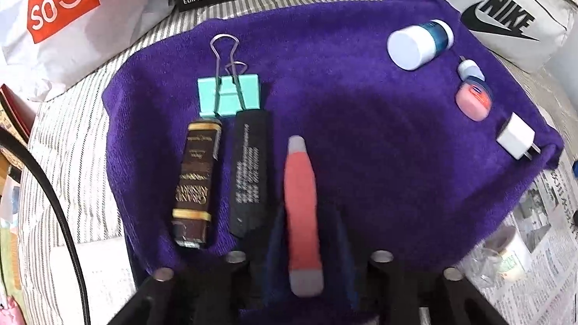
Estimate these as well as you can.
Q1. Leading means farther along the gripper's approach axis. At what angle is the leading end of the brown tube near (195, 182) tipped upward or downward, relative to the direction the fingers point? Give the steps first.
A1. Ends: upper (207, 117); lower (189, 247)
Axis, lower to upper (right, down, forward): (0.00, -0.91, 0.42)
Fingers: (0.06, -0.31, 0.95)
Result: 47° up

